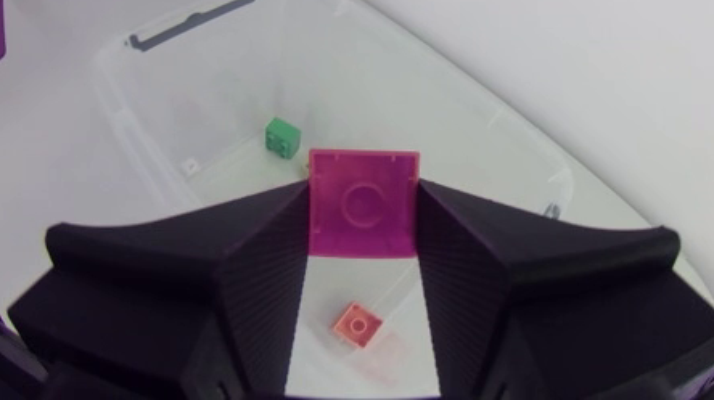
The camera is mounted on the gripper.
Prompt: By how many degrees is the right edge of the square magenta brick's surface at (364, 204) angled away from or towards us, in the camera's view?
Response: 1 degree away.

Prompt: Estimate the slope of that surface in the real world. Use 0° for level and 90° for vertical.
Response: 35 degrees.

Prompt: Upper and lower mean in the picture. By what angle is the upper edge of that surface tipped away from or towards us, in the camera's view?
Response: 9 degrees towards.

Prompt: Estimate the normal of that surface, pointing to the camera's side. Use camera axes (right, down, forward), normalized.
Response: (-0.01, 0.15, -0.99)

